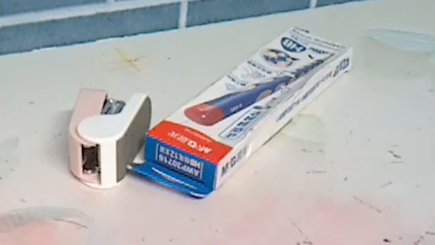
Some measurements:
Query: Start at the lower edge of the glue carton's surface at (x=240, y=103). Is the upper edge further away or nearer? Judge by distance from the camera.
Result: Further away
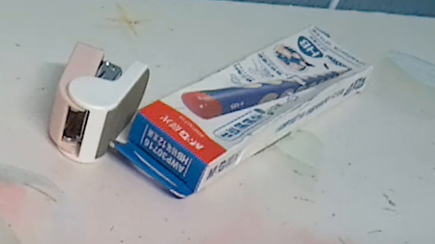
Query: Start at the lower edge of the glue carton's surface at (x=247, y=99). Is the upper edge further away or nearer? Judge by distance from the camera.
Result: Further away
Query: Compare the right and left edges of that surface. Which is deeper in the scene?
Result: Right
